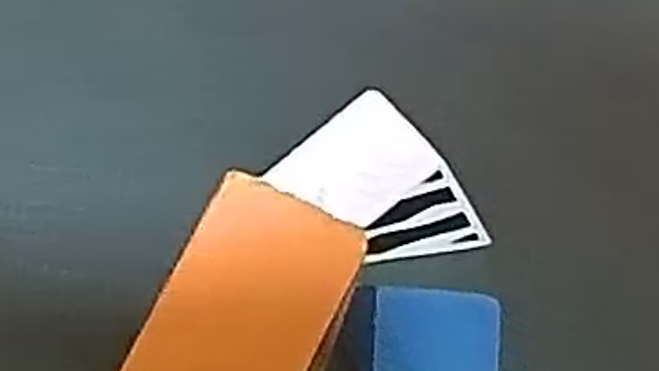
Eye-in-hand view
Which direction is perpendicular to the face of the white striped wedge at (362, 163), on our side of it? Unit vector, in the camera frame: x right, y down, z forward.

(-0.36, -0.47, -0.81)

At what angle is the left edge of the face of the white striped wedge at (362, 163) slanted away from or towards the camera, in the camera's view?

23 degrees away from the camera

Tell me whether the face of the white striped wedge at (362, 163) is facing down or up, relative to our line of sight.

up

